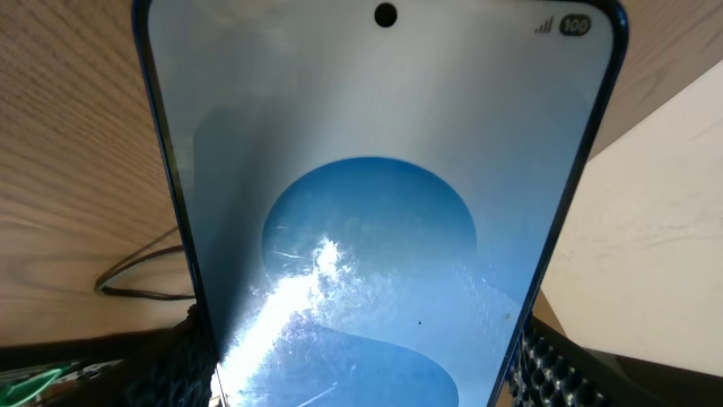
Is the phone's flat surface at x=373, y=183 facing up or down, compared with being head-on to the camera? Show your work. Normal (right, down, forward): (-0.01, 0.42, -0.91)
Result: Down.
